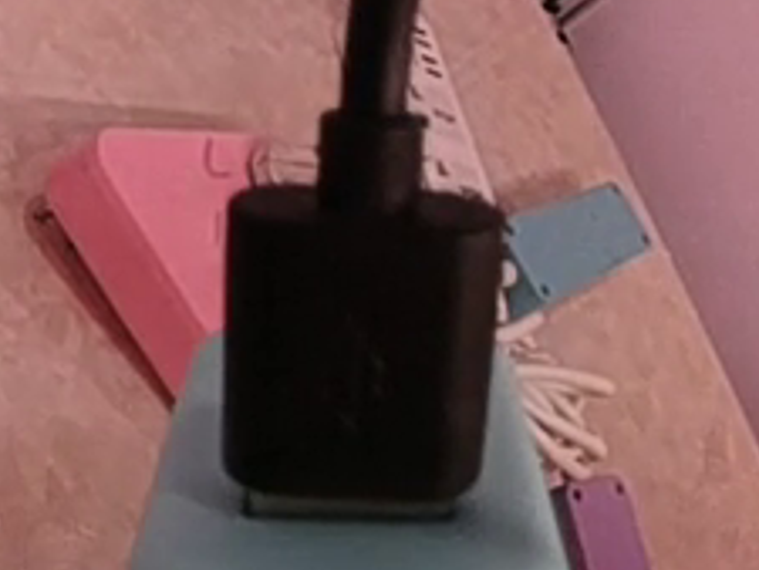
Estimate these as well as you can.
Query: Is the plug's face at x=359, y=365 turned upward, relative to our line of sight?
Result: No
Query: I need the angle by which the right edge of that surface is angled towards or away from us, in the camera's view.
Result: 0 degrees
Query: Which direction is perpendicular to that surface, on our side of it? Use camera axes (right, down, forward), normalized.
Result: x=0.01, y=0.23, z=-0.97
